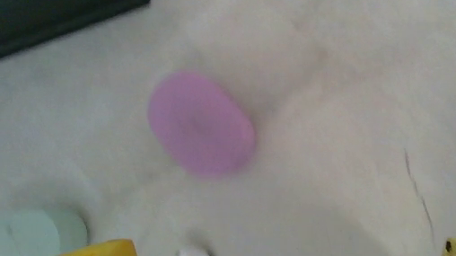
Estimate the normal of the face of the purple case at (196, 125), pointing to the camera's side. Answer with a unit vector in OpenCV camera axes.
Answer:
(-0.39, -0.10, -0.92)
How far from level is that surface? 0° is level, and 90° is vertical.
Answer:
1 degree.
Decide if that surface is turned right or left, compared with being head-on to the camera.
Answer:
Left.
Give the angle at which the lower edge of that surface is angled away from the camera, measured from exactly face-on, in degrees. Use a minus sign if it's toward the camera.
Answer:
-7
